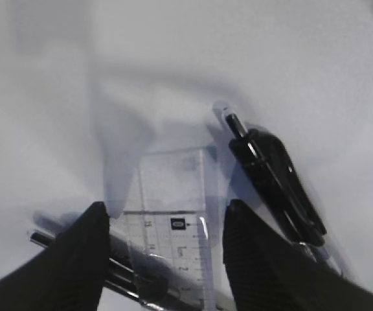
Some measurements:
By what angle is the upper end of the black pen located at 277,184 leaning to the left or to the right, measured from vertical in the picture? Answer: 31 degrees left
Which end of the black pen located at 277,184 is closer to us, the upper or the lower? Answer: upper
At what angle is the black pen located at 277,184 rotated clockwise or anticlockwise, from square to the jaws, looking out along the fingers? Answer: 33 degrees anticlockwise
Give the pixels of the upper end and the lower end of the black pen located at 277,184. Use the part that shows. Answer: 229,105 and 333,277
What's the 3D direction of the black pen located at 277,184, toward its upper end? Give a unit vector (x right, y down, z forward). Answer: x=-0.53, y=-0.81, z=-0.27
